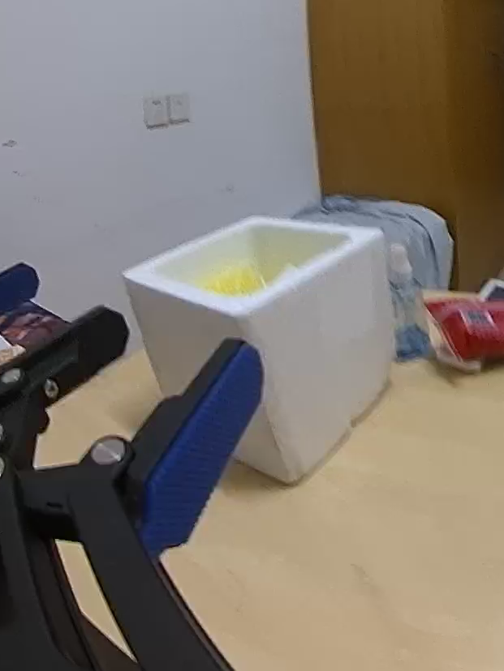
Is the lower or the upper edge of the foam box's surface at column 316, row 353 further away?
Lower.
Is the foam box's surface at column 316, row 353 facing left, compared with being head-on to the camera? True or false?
False.
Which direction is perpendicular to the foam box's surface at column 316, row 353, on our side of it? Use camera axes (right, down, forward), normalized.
[0.68, 0.21, -0.71]
